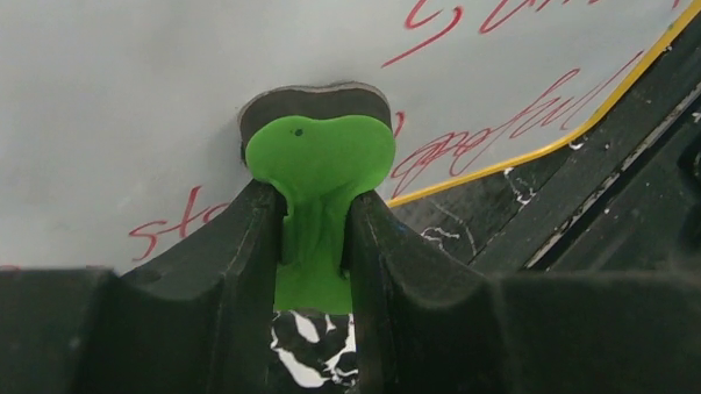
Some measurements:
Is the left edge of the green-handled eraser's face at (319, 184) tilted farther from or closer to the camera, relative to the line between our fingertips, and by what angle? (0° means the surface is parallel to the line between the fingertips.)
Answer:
Closer to the camera by 2 degrees.
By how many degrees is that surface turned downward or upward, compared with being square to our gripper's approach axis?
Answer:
Upward by 25 degrees.
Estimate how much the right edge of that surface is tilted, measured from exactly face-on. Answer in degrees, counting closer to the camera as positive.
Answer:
-3
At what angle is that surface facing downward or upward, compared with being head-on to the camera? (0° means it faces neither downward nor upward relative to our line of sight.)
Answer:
Downward by 32 degrees.
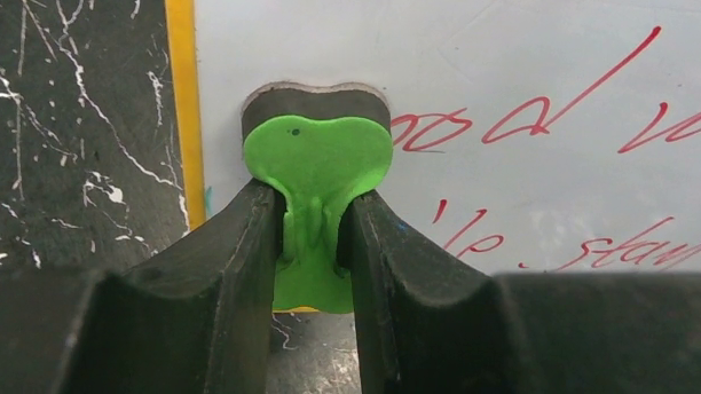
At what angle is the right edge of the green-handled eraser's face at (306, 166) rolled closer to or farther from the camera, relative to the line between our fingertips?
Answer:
Closer to the camera by 1 degree.
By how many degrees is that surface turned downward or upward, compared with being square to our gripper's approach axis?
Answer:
Upward by 18 degrees.
